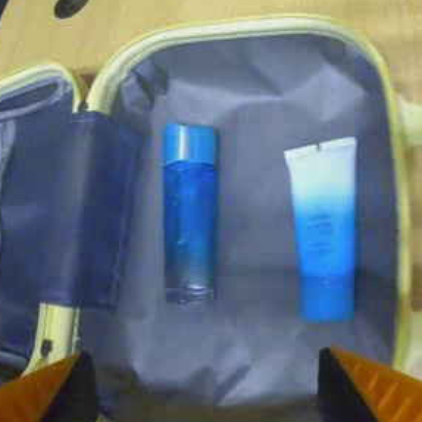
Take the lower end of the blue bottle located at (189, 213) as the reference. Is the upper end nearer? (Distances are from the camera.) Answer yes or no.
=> no
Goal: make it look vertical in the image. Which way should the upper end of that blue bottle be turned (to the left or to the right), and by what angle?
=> 0°
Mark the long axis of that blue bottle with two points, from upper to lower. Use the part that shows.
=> (189, 122) and (188, 303)
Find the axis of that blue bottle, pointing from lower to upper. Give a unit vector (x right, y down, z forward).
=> (-0.01, -0.99, 0.17)
